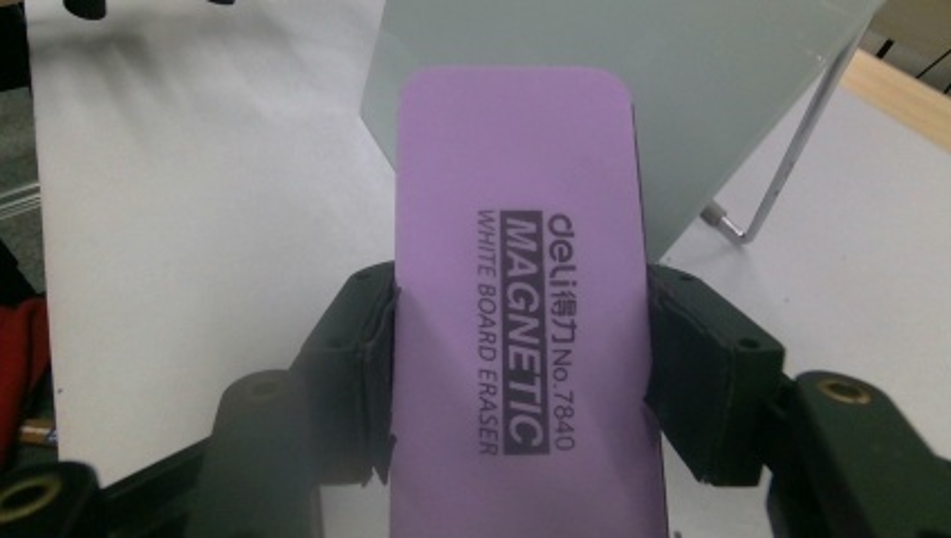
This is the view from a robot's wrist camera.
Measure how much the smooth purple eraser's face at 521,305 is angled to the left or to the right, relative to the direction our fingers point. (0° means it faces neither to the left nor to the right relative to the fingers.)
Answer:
2° to the left
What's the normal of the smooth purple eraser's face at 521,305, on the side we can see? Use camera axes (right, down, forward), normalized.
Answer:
[-0.02, -0.15, -0.99]
